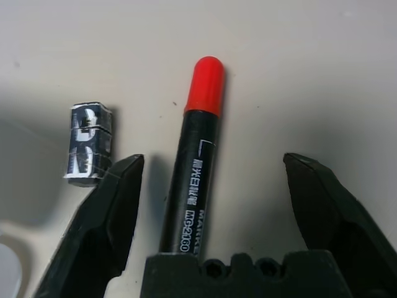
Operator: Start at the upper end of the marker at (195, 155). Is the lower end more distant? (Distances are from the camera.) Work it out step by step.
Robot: Ends: lower (179, 255); upper (211, 56)
Axis, upper to lower (right, down, forward): [-0.16, 0.96, -0.22]
Result: no
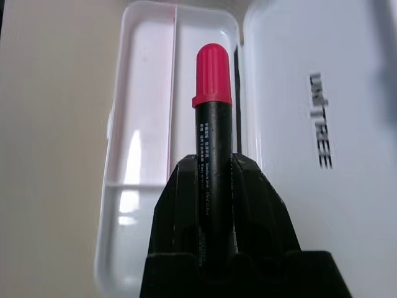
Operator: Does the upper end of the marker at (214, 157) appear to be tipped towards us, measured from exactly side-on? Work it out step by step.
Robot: Ends: upper (211, 43); lower (216, 273)
Axis, lower to upper (right, down, forward): [-0.01, -0.99, 0.16]
Result: no
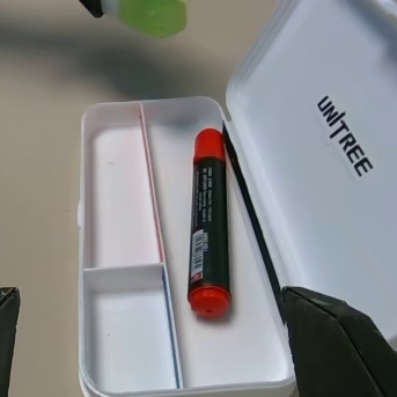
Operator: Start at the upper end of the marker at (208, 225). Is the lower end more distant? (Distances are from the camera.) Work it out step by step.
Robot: Ends: lower (206, 318); upper (211, 128)
Axis, upper to lower (right, down, forward): [-0.02, 0.66, -0.75]
Result: no
